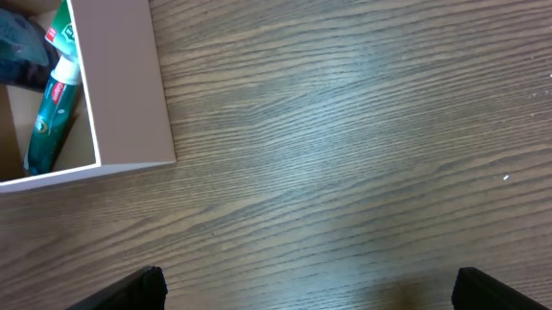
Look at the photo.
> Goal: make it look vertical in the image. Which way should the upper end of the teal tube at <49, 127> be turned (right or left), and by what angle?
Turn it left by 15°
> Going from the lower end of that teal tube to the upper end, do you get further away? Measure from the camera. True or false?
False
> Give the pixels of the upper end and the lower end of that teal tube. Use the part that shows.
<62, 80> and <36, 175>
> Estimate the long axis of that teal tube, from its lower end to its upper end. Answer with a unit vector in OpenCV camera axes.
x=0.49, y=-0.79, z=-0.37
